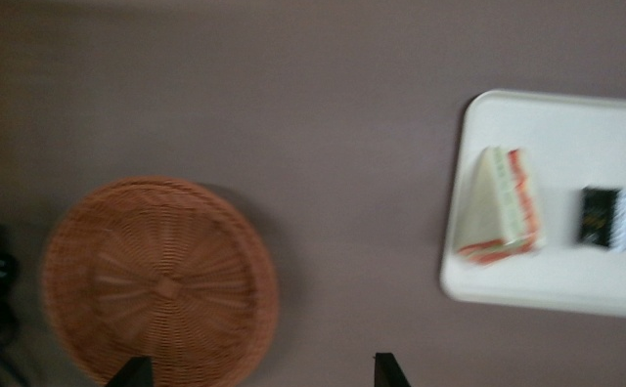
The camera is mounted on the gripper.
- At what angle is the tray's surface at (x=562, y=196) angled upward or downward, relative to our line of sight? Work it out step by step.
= Normal (right, down, forward): [-0.03, 0.05, -1.00]
Result: 5° down
